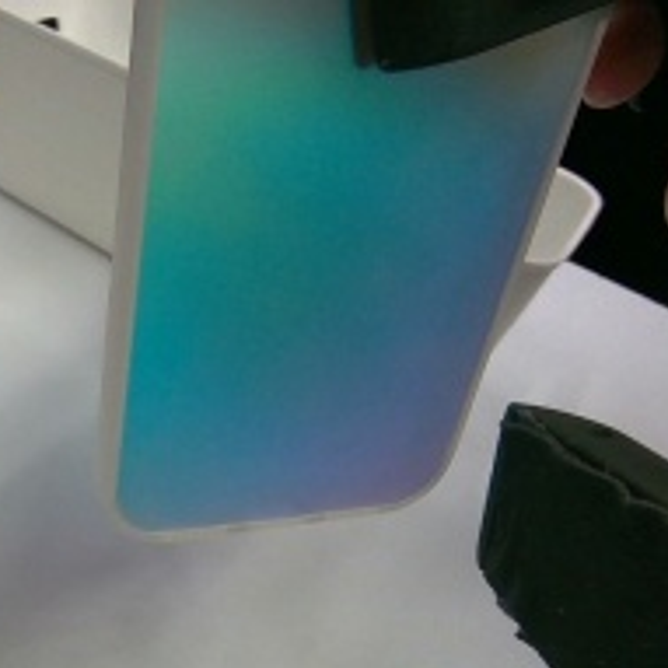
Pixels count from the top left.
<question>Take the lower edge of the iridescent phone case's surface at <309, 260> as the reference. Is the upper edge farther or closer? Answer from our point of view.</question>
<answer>closer</answer>
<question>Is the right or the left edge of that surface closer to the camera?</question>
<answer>the left edge</answer>
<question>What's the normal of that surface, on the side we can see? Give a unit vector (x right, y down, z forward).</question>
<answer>[0.40, 0.46, -0.79]</answer>
